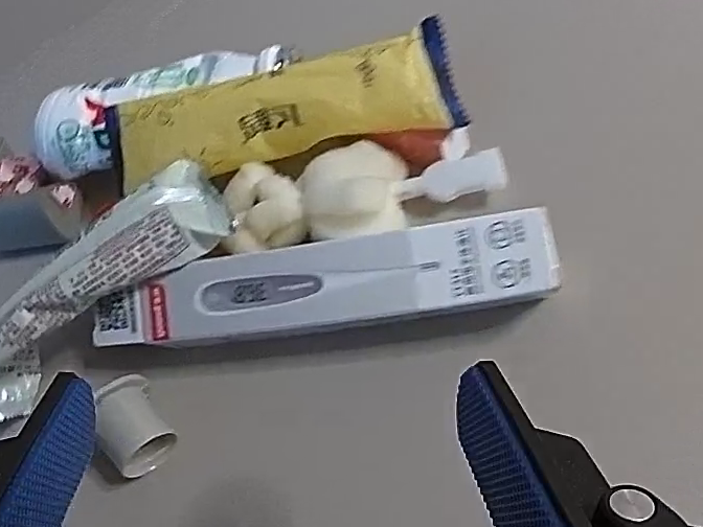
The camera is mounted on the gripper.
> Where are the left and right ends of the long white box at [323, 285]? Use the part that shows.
[90, 318] and [555, 245]
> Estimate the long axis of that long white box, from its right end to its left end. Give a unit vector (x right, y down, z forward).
x=-0.97, y=0.16, z=0.18
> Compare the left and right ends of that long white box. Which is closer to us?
Right.
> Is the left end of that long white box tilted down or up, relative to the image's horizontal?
Down.
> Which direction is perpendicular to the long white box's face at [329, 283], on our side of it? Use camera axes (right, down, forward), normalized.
x=-0.20, y=-0.10, z=-0.97
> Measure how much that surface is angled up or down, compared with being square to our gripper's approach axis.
25° up.
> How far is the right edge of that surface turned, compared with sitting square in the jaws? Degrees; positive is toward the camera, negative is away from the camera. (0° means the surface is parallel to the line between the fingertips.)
18
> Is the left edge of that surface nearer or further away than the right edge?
Further away.
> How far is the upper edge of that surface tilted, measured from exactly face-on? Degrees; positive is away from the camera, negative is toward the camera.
4
